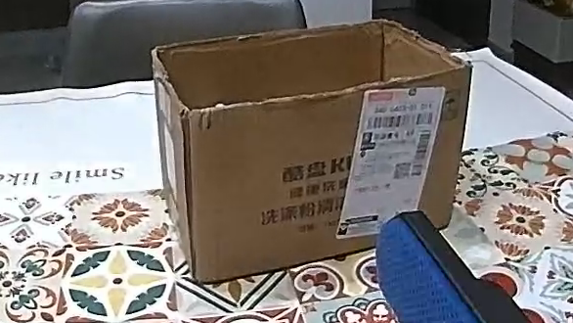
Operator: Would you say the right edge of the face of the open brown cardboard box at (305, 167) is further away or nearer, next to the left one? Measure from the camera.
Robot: Further away
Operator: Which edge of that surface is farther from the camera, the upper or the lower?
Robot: The lower edge
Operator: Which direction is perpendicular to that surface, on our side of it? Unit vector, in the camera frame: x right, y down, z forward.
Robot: x=0.34, y=0.47, z=-0.82
